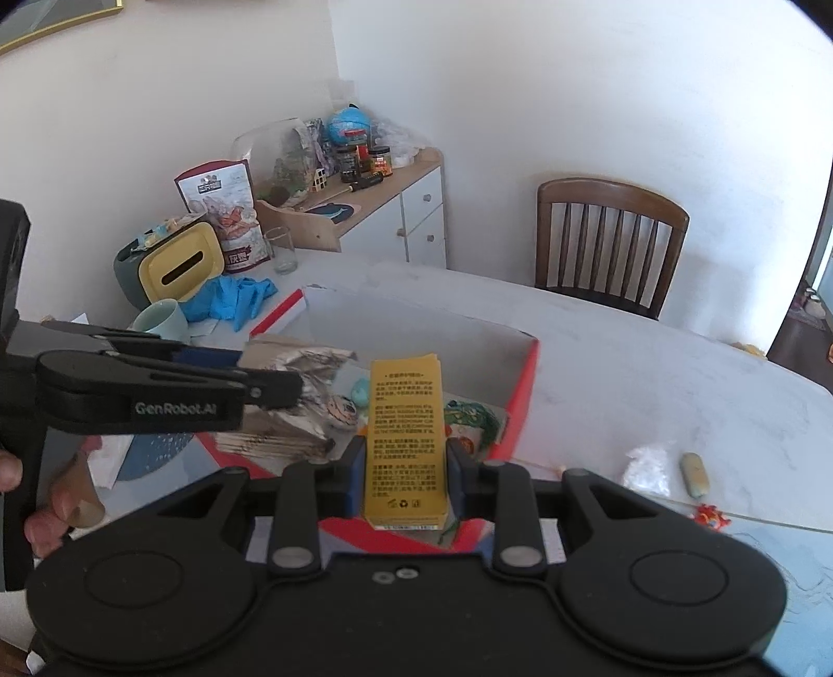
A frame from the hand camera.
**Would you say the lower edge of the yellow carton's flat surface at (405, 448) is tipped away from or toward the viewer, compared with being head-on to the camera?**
Toward.

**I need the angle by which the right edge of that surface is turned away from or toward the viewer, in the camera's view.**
5° toward.

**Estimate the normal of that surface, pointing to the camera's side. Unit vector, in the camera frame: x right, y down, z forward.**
[-0.07, -0.62, -0.78]

